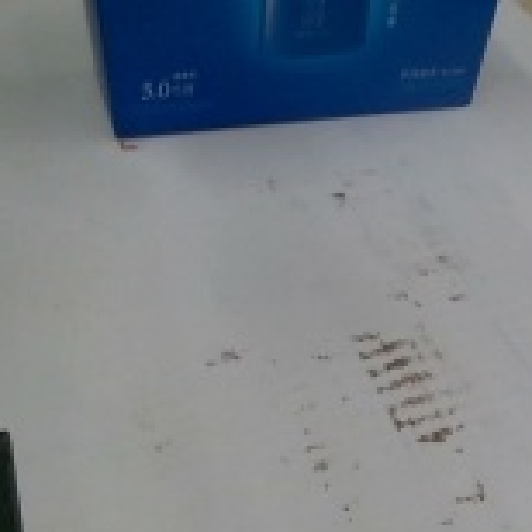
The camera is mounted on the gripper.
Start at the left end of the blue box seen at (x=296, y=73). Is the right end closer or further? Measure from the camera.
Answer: Further
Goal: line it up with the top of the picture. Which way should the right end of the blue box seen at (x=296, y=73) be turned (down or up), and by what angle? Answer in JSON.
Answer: {"turn": "down", "degrees": 2}
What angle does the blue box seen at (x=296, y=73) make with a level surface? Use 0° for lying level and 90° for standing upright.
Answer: 2°
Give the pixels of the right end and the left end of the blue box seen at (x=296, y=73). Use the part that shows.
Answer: (x=492, y=65) and (x=99, y=81)
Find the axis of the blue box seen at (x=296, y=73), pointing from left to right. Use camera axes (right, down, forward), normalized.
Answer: [0.97, -0.11, 0.23]
